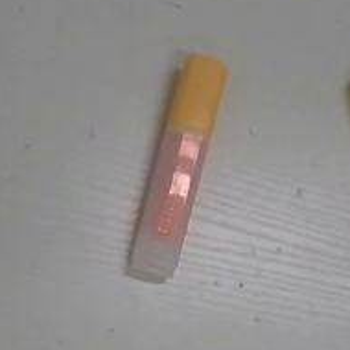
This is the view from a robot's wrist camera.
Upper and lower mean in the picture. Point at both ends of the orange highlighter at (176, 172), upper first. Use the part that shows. (204, 55) and (149, 282)
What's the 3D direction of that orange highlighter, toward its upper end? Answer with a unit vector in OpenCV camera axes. (0.22, -0.94, 0.27)
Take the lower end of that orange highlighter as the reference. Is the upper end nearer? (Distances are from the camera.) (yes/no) No
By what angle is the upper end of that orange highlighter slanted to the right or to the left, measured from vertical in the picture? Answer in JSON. {"direction": "right", "degrees": 14}
